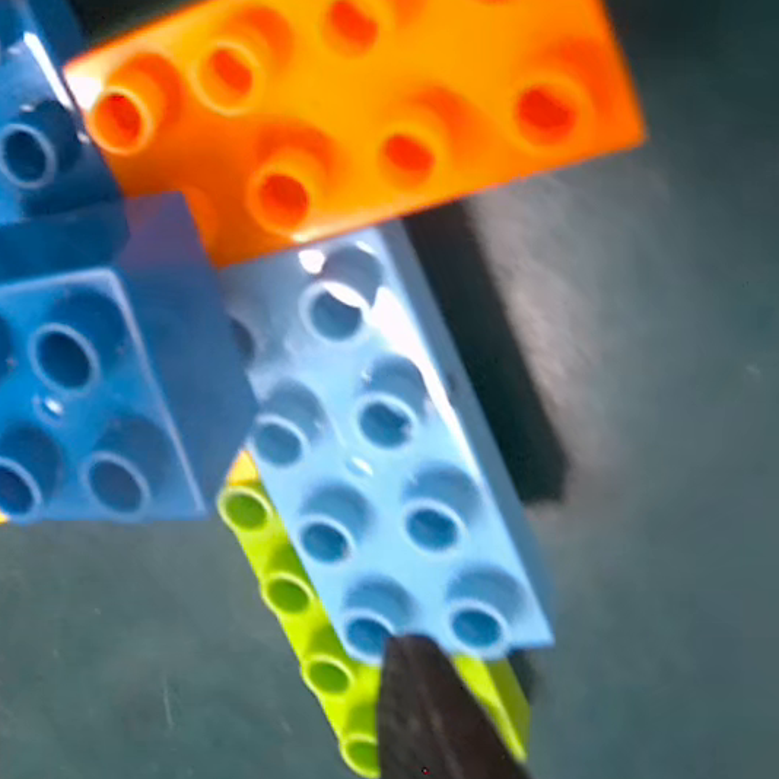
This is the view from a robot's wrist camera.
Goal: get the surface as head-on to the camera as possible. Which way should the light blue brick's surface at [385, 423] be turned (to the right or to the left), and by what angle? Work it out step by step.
Normal (right, down, forward): [-0.11, 0.57, -0.81]
Result: Turn it 8° right

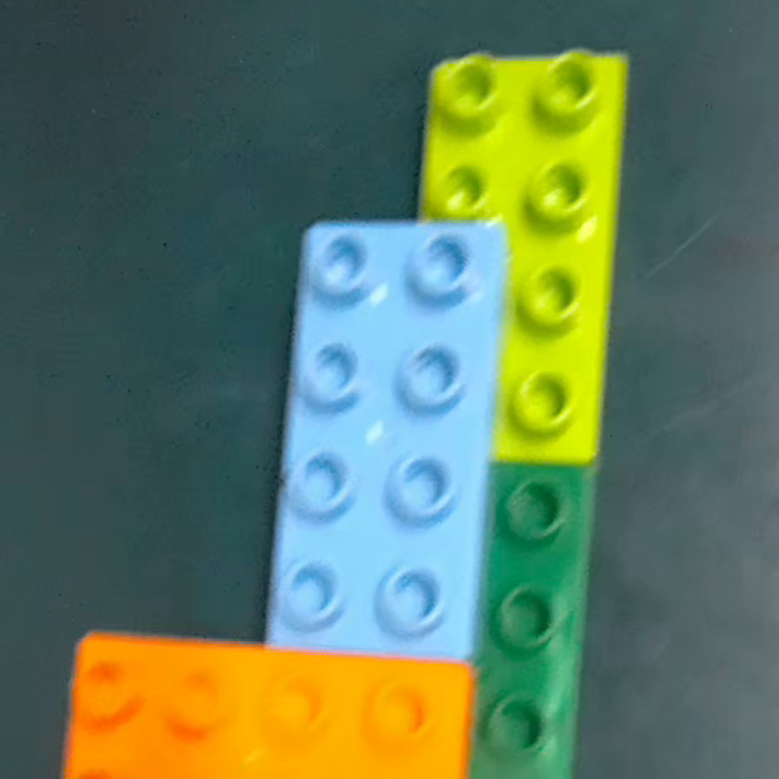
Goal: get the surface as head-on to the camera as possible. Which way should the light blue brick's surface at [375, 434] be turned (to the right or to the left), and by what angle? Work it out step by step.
Normal (right, down, forward): [-0.29, -0.37, -0.88]
Result: Turn it 19° right

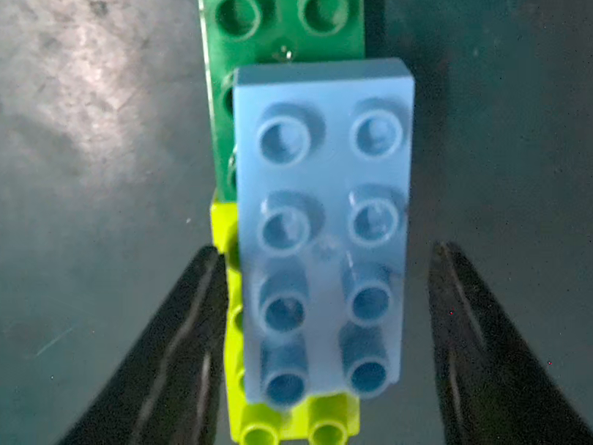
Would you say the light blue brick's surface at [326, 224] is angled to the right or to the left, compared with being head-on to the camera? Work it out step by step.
Normal (right, down, forward): [0.11, 0.55, -0.83]
Result: Right

